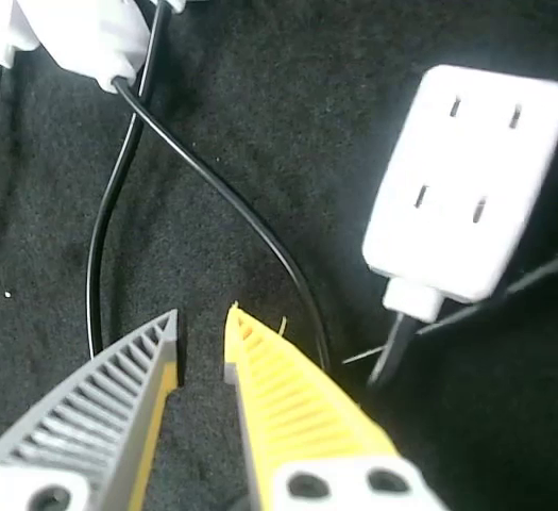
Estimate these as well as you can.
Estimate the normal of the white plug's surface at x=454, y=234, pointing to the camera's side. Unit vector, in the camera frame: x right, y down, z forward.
[-0.25, -0.04, -0.97]
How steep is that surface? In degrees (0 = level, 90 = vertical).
5°.
